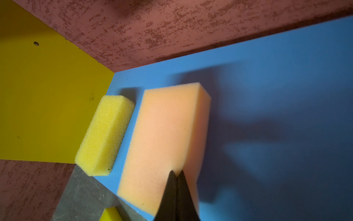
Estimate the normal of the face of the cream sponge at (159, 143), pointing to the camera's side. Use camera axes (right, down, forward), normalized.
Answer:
[-0.53, -0.33, -0.78]
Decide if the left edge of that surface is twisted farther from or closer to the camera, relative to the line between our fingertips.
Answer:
Farther
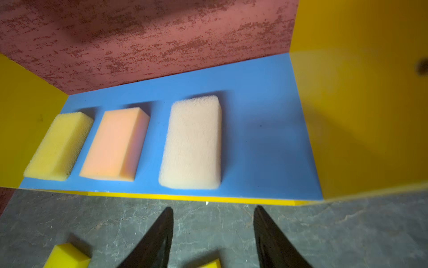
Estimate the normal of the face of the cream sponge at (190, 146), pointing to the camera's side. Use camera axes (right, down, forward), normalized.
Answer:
[-0.25, -0.38, -0.89]
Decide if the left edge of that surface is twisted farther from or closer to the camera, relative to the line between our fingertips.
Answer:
Farther
